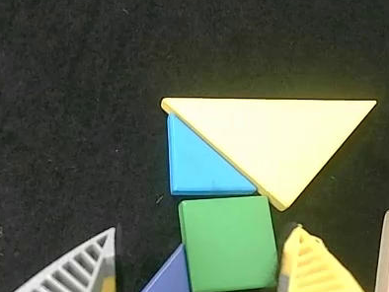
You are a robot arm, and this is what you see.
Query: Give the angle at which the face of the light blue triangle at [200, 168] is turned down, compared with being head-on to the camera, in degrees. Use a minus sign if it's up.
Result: -20
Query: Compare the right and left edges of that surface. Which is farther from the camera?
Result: right
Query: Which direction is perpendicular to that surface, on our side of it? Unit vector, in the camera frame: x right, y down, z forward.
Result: [0.19, -0.38, -0.90]
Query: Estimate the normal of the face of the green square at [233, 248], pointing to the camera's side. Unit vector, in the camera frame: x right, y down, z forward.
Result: [0.22, -0.36, -0.90]
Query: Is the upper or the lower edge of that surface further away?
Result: upper
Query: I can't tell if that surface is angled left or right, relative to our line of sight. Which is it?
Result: right
